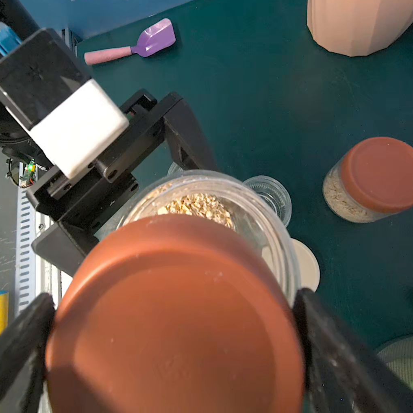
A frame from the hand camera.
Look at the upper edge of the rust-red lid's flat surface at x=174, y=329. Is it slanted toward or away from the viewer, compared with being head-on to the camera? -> toward
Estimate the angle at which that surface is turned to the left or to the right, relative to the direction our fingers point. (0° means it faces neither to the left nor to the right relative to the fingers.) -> 4 deg left
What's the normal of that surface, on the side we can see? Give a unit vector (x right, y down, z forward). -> x=0.07, y=0.20, z=-0.98
